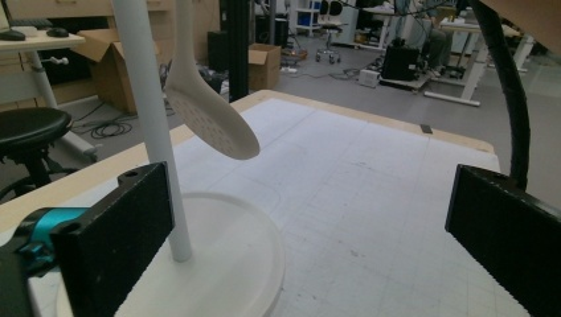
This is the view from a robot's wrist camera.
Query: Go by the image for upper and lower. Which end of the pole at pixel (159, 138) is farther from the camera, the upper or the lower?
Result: Lower
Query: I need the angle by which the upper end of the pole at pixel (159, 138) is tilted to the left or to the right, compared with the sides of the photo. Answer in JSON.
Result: {"direction": "left", "degrees": 15}
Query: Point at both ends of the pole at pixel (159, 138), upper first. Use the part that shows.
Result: (124, 0) and (191, 259)
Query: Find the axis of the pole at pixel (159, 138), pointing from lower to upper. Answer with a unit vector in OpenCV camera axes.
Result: [0.00, -0.83, -0.55]
